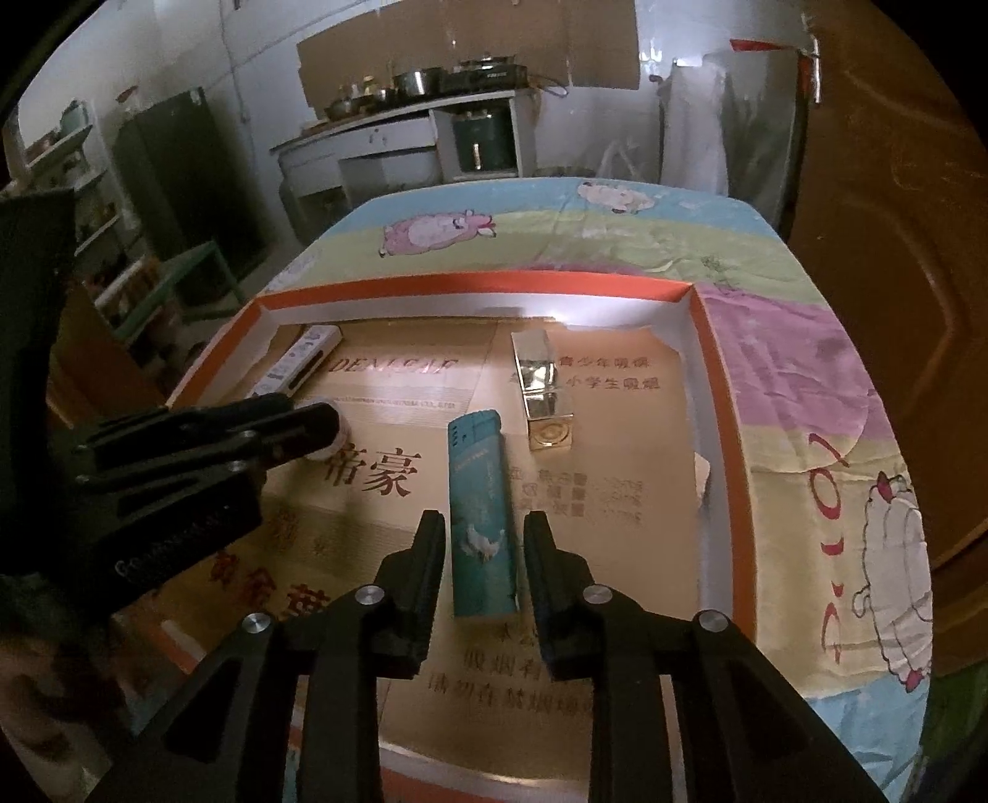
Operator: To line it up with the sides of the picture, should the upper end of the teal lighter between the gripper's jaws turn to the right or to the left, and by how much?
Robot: Turn it right by 3°.
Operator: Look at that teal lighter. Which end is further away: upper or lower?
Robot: Upper.
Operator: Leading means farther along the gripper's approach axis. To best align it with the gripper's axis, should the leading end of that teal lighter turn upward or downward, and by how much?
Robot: Turn it down by 40°.
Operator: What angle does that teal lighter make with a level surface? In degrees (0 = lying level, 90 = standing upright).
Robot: 4°.
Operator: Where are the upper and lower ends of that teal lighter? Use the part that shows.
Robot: (476, 410) and (487, 619)
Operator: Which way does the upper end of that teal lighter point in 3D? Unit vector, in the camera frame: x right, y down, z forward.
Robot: [-0.07, -0.78, 0.62]
